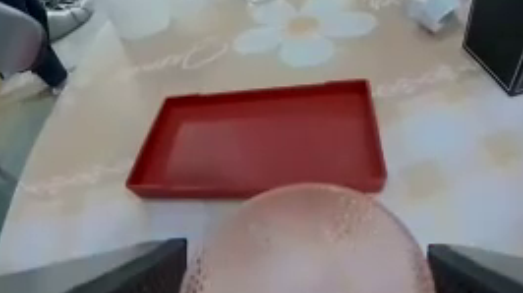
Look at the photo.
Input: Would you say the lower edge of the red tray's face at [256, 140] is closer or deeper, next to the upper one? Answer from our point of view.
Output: closer
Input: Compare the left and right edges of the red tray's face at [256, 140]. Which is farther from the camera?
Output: the left edge
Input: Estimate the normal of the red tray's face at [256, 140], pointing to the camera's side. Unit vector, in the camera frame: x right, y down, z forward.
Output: x=-0.25, y=-0.57, z=-0.78
